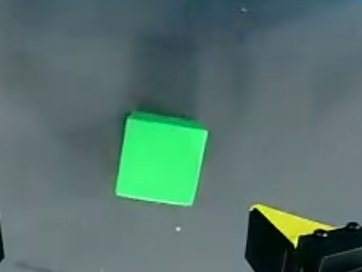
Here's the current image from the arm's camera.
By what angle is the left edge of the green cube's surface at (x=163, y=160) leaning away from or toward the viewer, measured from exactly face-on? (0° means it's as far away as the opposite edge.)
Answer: 3° toward the viewer.
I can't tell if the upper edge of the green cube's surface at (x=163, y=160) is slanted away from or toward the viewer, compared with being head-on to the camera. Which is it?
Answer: Toward the viewer.
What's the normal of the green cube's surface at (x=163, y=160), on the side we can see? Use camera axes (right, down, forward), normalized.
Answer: x=0.11, y=0.16, z=-0.98
